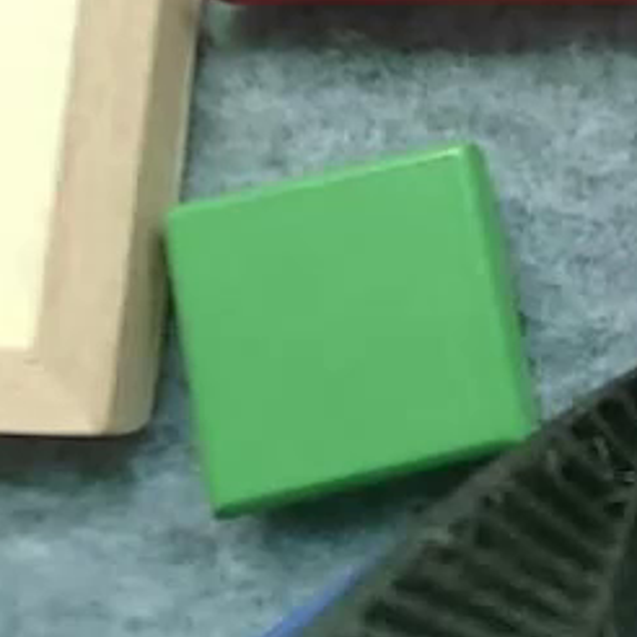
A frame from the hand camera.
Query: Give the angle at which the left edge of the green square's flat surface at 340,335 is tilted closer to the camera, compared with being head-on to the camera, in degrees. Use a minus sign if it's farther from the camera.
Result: -22
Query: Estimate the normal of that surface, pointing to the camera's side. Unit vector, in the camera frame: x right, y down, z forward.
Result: [-0.38, -0.04, -0.92]
